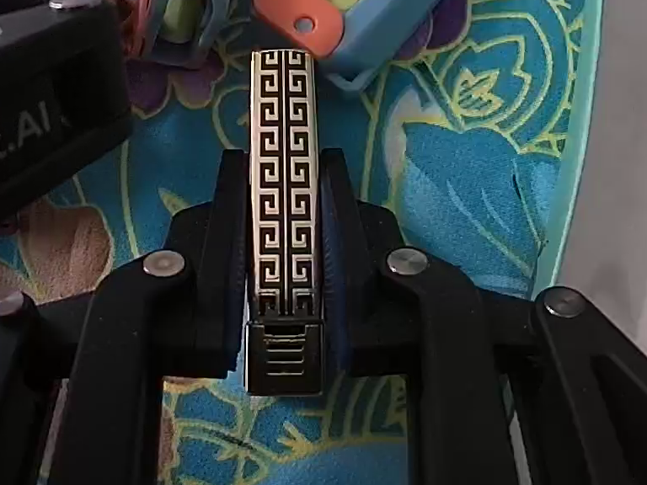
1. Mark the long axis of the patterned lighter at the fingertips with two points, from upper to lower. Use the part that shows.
x=284, y=49 and x=285, y=395
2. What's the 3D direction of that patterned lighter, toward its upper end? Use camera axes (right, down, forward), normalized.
x=-0.03, y=-0.99, z=0.10
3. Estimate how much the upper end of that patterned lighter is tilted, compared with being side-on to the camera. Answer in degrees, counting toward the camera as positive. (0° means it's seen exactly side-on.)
-9
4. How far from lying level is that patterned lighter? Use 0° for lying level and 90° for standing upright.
1 degree
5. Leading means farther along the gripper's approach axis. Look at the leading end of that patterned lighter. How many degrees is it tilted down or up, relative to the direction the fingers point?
up by 46 degrees
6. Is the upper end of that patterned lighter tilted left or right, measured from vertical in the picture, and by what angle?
0 degrees
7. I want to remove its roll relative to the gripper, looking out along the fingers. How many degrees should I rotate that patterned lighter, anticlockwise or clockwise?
0 degrees
